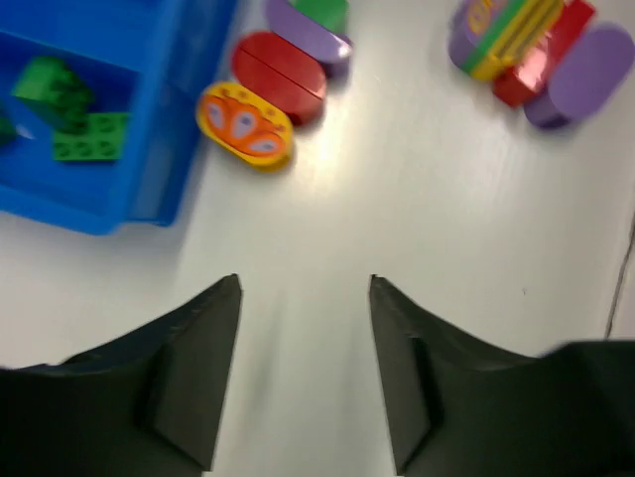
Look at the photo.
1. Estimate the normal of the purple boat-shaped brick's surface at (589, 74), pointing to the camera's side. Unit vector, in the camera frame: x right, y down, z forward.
(-0.03, 0.02, -1.00)
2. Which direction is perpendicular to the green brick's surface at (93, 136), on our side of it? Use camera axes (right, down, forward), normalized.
(-0.02, 0.02, -1.00)
